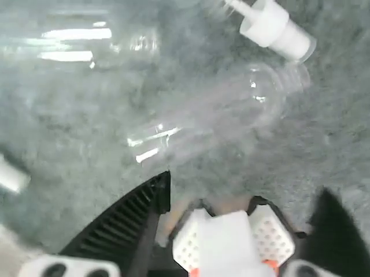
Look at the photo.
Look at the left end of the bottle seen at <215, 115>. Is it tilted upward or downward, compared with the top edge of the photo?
down
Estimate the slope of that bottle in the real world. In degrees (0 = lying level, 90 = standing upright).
0°
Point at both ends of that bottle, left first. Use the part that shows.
<132, 155> and <306, 70>
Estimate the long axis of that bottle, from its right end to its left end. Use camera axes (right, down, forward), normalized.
x=-0.88, y=0.42, z=0.23
